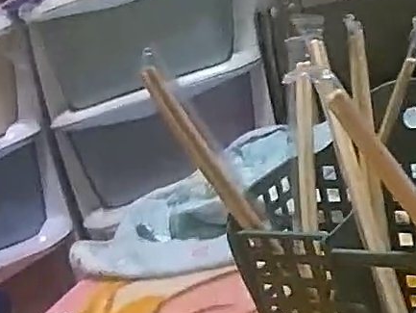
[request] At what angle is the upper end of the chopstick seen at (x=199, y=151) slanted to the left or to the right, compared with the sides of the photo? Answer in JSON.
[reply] {"direction": "left", "degrees": 35}
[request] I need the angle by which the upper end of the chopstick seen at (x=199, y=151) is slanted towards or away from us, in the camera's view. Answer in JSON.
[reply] {"direction": "towards", "degrees": 5}
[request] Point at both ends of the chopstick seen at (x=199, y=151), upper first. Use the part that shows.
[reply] (x=145, y=68) and (x=259, y=232)
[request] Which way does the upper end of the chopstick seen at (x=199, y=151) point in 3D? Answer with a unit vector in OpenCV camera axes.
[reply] [-0.60, -0.79, -0.10]
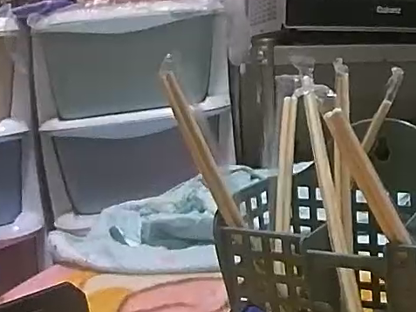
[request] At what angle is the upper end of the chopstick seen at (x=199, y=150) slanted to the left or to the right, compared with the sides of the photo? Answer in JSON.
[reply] {"direction": "left", "degrees": 25}
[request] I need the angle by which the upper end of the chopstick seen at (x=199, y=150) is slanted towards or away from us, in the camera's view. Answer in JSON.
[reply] {"direction": "towards", "degrees": 5}
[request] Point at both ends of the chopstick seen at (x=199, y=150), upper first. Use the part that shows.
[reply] (x=163, y=67) and (x=239, y=231)
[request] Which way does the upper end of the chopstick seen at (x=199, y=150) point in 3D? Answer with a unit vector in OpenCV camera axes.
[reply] [-0.44, -0.89, -0.11]
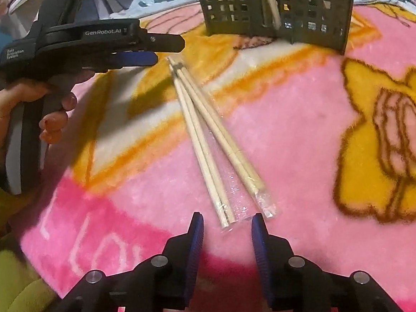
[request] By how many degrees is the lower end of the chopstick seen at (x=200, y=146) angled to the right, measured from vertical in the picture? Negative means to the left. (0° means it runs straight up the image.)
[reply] 19
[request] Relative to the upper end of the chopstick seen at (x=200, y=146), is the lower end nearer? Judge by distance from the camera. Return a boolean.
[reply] true
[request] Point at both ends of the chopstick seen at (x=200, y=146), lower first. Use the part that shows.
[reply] (x=229, y=226) and (x=173, y=65)
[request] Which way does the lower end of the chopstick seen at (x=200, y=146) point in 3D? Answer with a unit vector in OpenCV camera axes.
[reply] [0.28, 0.77, -0.58]
